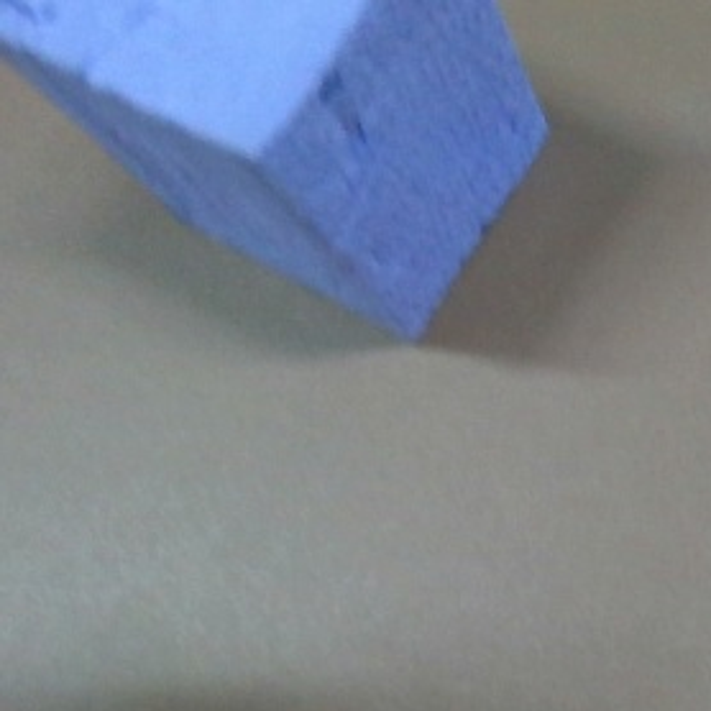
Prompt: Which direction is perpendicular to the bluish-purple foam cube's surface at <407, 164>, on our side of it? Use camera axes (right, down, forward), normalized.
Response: [0.73, 0.36, -0.57]

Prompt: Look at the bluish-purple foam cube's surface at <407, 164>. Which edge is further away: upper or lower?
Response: Lower

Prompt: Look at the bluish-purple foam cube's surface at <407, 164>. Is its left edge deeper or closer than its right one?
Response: Closer

